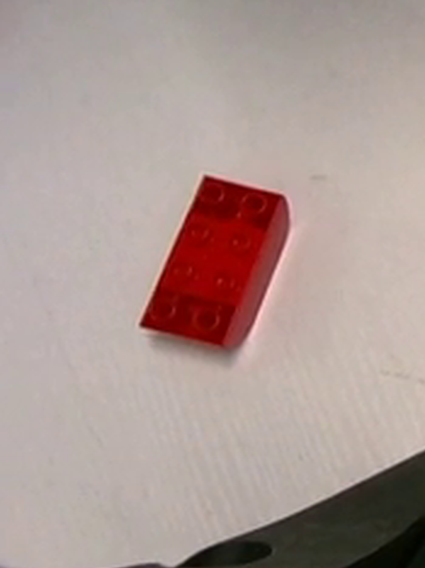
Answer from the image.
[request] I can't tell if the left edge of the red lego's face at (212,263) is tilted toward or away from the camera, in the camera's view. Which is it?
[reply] away from the camera
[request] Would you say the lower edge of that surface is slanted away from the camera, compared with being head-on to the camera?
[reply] nope
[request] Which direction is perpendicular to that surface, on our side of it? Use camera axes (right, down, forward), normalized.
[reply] (-0.34, -0.28, -0.90)
